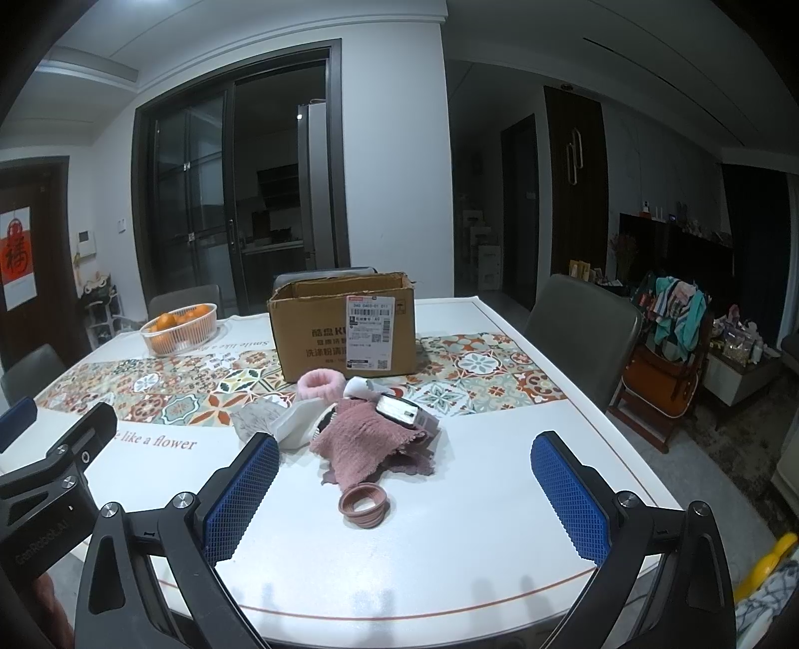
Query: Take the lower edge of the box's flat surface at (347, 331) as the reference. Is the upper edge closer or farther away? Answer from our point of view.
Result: closer
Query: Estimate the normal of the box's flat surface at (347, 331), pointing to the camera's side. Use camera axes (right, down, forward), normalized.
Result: [0.08, 0.35, -0.93]
